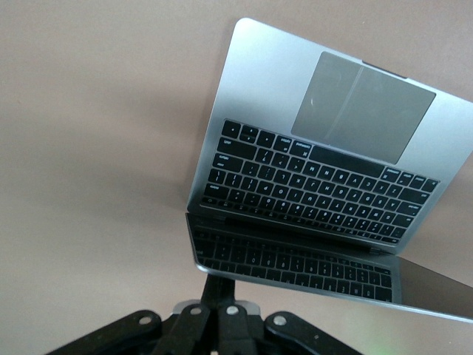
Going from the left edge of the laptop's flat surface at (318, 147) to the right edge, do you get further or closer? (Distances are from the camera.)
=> Further
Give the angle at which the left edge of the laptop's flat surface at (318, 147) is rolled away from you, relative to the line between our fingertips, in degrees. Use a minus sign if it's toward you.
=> -5
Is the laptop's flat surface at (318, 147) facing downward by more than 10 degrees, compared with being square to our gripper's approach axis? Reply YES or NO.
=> YES
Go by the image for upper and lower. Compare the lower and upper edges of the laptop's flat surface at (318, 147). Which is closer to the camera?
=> The upper edge
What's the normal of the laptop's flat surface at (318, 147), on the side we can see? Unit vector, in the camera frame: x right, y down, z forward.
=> (0.09, 0.44, -0.89)
